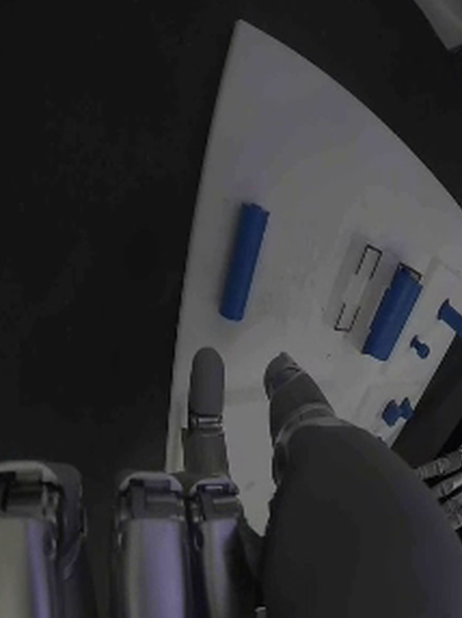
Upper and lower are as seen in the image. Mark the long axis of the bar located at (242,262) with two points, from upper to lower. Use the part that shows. (256,204) and (229,320)
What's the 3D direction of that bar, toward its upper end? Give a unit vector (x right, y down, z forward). x=0.24, y=-0.91, z=-0.34
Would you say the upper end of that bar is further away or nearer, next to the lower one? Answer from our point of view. nearer
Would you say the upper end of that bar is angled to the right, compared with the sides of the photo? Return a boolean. true
